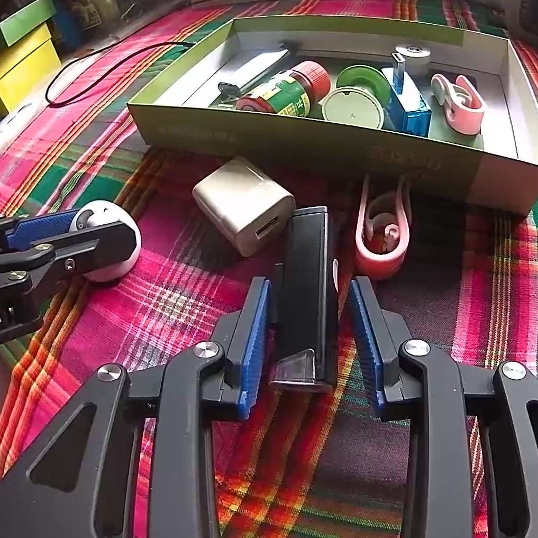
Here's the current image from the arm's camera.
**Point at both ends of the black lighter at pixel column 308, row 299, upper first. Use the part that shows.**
column 311, row 206 and column 304, row 392

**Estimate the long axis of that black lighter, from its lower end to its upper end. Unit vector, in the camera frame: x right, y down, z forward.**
x=0.09, y=-0.92, z=0.38

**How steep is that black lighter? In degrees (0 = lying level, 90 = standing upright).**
5 degrees

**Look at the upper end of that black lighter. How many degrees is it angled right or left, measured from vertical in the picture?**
right by 2 degrees

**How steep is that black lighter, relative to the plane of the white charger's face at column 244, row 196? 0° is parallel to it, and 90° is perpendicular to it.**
5 degrees

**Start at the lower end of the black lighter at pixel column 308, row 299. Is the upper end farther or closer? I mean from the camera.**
farther

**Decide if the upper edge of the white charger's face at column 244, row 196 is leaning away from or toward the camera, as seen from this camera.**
away

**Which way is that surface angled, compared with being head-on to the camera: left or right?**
left

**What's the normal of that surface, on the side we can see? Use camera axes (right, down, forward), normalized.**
x=-0.22, y=-0.47, z=-0.85

